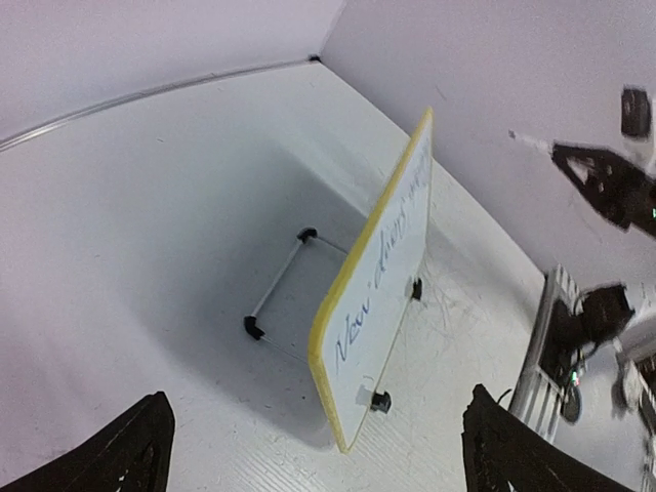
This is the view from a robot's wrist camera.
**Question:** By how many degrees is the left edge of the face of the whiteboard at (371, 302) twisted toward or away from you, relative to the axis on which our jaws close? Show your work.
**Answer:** Normal (right, down, forward): (0.91, 0.19, -0.38)
Line between the fingertips: (1.00, 0.00, 0.02)
Result: Toward me by 64°.

